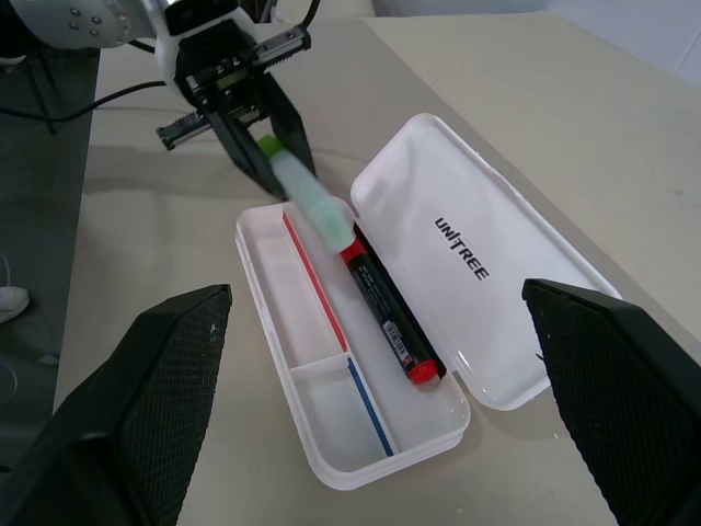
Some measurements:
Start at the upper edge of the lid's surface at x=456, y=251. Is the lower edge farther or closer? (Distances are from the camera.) Closer
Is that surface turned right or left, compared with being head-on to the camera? Left
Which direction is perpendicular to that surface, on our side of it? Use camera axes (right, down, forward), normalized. [-0.66, -0.21, -0.72]
